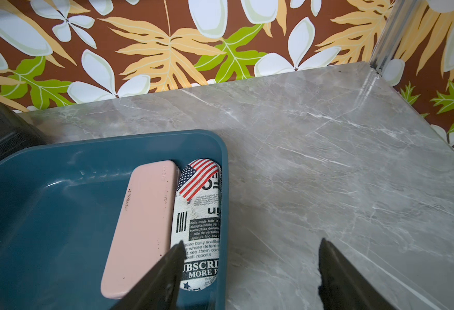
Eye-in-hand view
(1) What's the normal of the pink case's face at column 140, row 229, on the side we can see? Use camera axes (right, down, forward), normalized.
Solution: [-0.16, -0.60, -0.78]
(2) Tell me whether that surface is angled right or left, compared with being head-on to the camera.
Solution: Left
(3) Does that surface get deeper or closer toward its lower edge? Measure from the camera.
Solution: Closer
